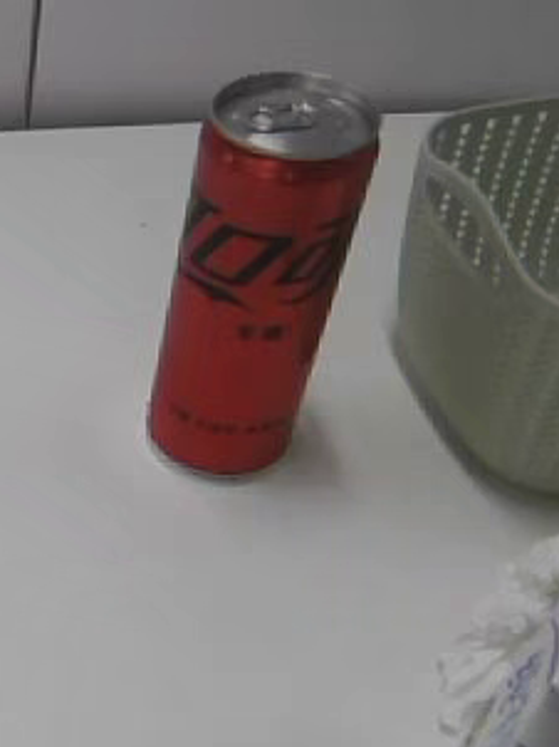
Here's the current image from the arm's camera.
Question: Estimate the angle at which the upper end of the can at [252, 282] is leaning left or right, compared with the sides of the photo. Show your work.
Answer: Ends: upper [299, 73]; lower [209, 473]
Result: 13 degrees right

